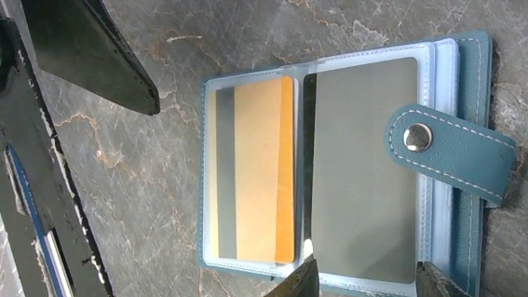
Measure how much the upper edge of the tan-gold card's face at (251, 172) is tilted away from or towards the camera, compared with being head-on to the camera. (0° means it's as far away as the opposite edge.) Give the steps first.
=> Normal (right, down, forward): (-0.68, -0.11, -0.72)
Result: 5 deg away from the camera
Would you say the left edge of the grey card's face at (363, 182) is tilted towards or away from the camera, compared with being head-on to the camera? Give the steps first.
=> Normal (right, down, forward): (-0.68, -0.07, -0.73)
Result: away from the camera
